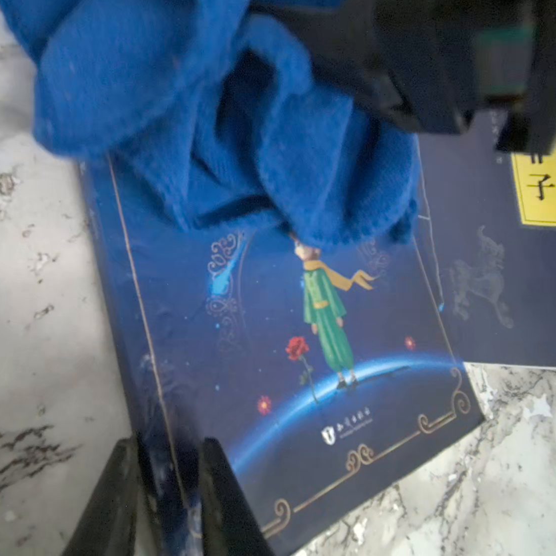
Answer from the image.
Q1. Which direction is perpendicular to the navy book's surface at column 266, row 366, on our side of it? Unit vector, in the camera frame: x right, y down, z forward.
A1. (0.66, -0.12, -0.74)

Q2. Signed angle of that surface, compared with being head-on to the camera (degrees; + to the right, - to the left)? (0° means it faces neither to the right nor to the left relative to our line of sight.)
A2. 40

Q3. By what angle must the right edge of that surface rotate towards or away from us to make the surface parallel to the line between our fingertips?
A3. turn it towards us by 22 degrees

